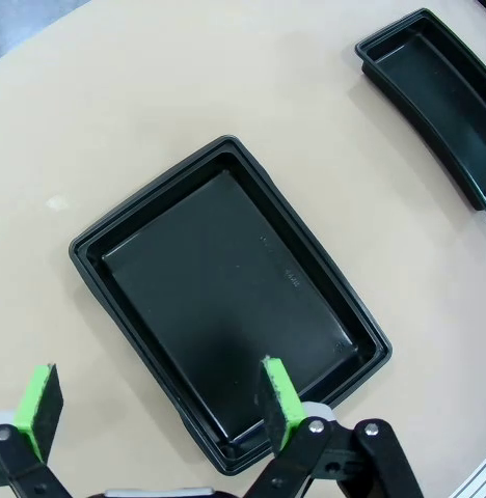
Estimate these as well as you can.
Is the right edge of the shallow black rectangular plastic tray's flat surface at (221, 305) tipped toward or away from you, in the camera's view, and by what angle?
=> 3 degrees away.
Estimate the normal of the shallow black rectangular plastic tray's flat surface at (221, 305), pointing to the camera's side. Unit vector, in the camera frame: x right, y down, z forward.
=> [0.10, -0.19, -0.98]
